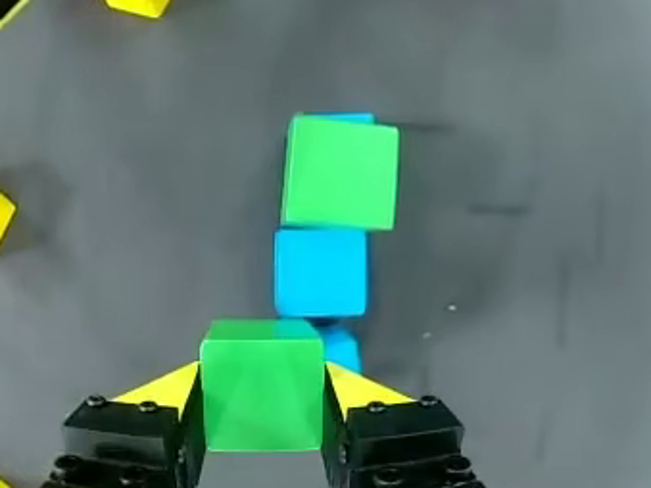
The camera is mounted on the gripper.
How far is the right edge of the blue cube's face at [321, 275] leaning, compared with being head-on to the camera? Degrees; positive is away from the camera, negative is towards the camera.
8
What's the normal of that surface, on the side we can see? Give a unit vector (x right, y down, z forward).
(0.15, -0.01, -0.99)
